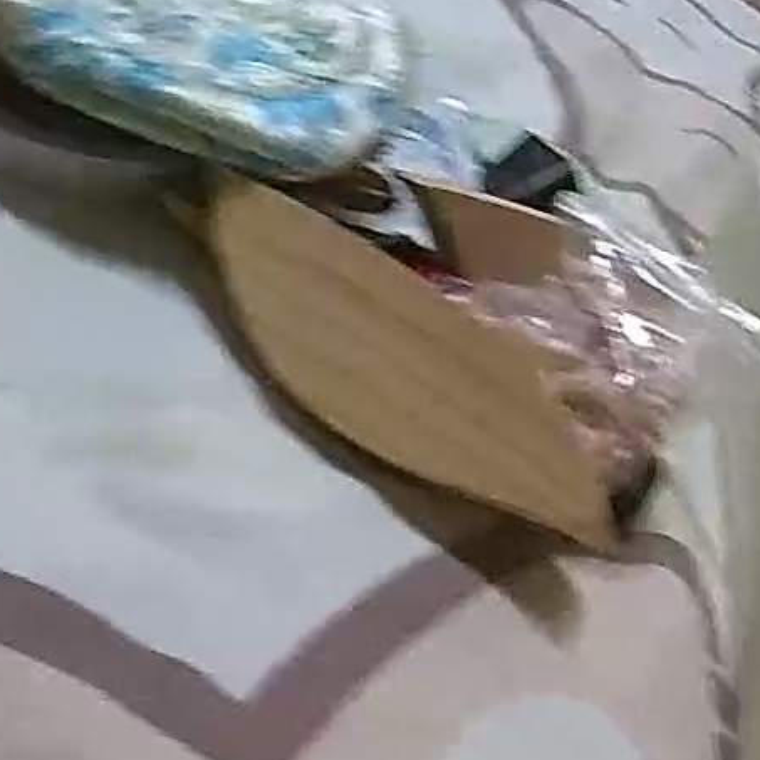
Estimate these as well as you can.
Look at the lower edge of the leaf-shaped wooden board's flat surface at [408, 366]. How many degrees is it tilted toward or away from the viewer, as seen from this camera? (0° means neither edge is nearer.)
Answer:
11 degrees toward the viewer
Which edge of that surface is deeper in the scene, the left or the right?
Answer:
the left edge
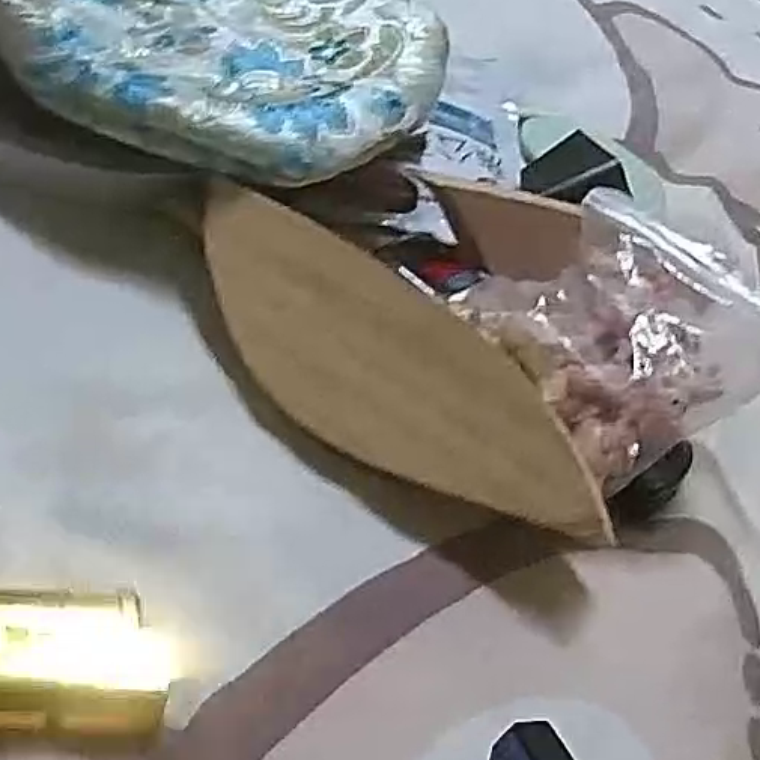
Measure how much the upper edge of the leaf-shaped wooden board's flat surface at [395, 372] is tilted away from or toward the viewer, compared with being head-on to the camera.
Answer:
9 degrees away from the viewer
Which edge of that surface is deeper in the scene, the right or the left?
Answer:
the left edge
